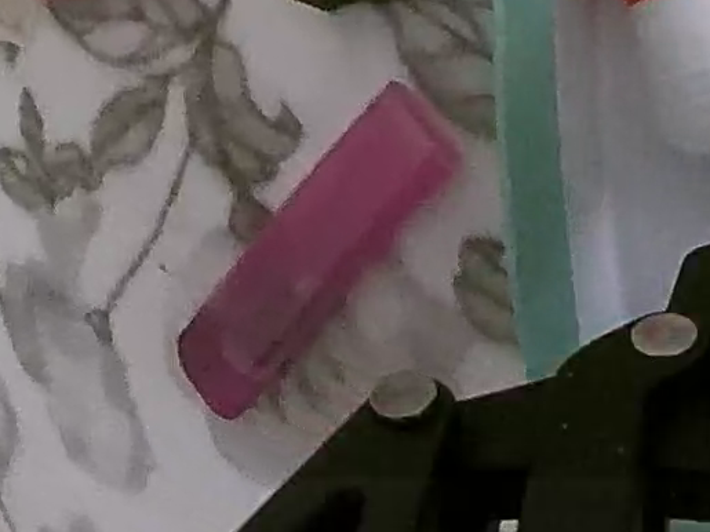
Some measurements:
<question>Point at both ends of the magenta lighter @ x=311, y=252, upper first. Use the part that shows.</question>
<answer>x=433, y=110 and x=198, y=396</answer>
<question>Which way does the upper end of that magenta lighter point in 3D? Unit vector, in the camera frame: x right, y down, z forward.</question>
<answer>[0.61, -0.66, -0.44]</answer>
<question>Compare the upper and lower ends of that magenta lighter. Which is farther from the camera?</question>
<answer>the lower end</answer>
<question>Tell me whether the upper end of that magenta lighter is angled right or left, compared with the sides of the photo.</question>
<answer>right</answer>
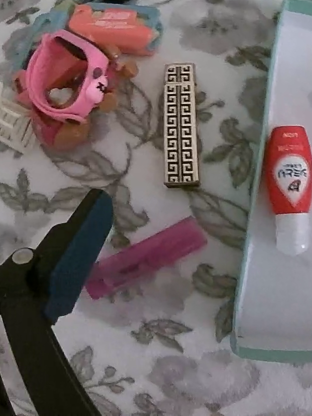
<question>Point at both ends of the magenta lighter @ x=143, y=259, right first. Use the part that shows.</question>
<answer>x=201, y=228 and x=84, y=286</answer>
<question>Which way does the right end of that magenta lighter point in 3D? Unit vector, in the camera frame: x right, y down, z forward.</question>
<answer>[0.87, -0.48, -0.08]</answer>
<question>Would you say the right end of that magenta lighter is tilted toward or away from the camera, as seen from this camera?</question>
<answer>toward the camera</answer>
